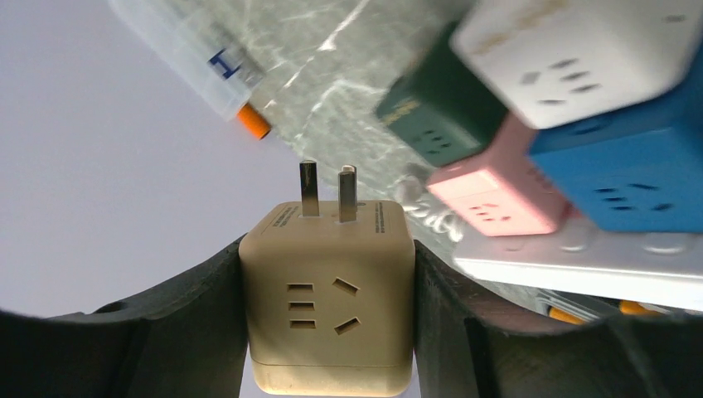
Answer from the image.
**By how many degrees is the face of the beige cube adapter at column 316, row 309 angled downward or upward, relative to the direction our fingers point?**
37 deg up

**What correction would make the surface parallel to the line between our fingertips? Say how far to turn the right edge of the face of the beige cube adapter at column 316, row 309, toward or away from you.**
turn it 4 deg away from me

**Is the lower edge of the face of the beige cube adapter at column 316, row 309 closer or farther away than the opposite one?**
farther away

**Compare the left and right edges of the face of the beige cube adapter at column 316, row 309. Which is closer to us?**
right

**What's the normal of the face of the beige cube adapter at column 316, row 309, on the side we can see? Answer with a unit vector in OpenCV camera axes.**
[-0.08, 0.23, -0.97]

